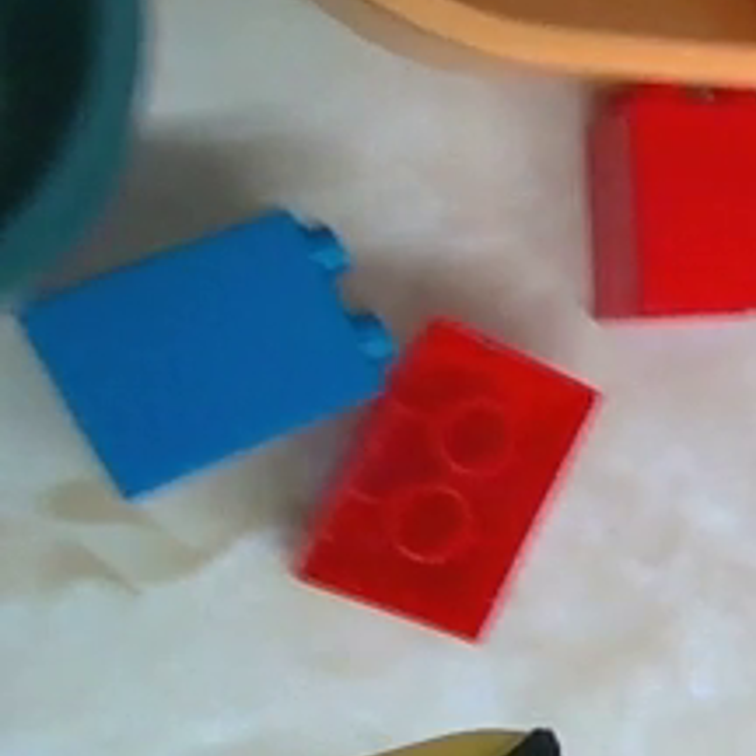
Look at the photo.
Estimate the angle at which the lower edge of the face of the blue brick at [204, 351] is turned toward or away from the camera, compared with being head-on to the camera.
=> Toward the camera by 2°.
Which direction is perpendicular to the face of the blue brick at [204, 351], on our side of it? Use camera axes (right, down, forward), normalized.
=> [0.13, -0.01, -0.99]
